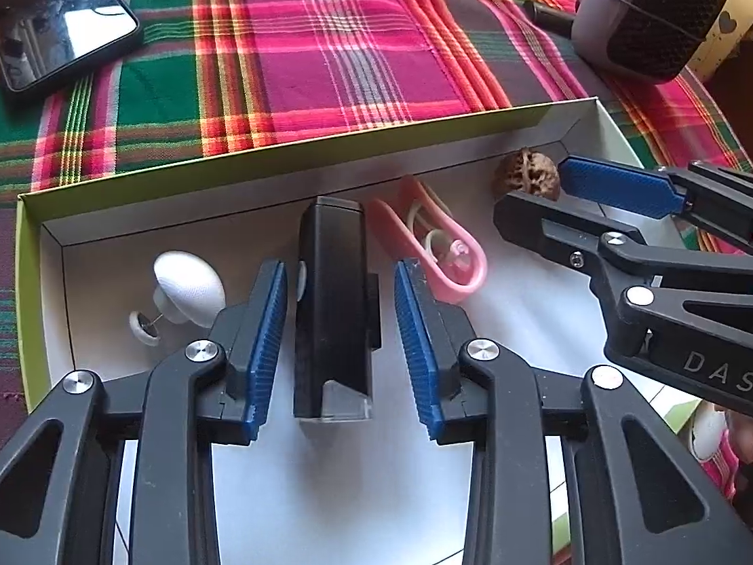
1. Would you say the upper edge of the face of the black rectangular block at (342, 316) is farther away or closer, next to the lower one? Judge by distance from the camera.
Farther away
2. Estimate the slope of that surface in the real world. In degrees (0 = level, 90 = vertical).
3°
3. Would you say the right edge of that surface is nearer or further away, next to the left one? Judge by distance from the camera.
Further away
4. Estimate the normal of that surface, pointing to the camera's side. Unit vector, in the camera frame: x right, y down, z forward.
(0.32, -0.30, -0.90)
